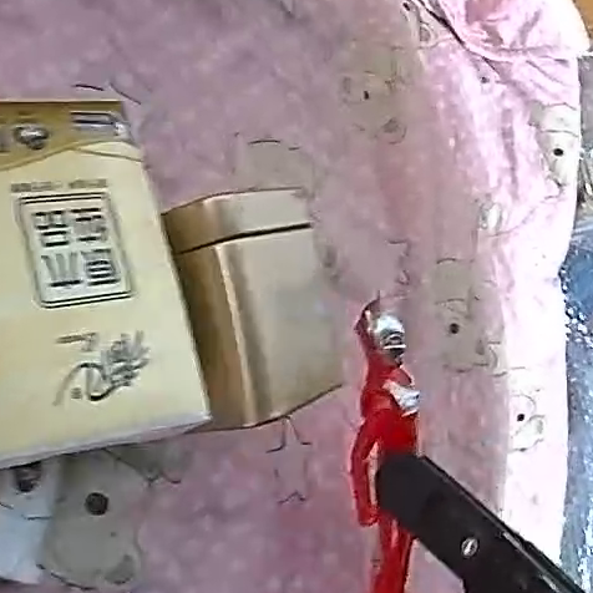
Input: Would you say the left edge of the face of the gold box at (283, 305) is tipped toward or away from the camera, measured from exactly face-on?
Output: Toward the camera.
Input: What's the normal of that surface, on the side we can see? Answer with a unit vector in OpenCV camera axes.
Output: [0.84, -0.18, -0.51]
